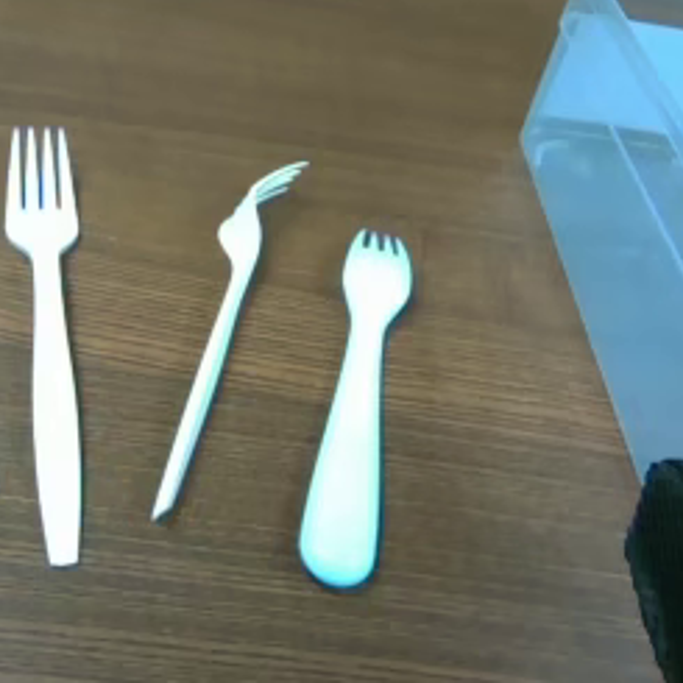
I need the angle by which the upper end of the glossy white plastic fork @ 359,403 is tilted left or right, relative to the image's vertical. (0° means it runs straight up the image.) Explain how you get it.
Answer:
Ends: upper 386,233; lower 329,586
Result: 9 degrees right
